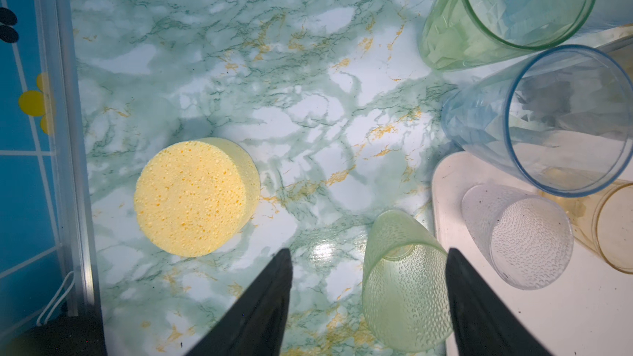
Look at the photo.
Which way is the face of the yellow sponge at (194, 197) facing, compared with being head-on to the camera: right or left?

Left

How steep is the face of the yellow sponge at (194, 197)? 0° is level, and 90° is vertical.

1°

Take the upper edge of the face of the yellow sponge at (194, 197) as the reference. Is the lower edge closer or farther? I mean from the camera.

Farther

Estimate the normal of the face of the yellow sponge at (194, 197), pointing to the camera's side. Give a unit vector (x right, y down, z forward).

[-0.13, 0.23, -0.97]

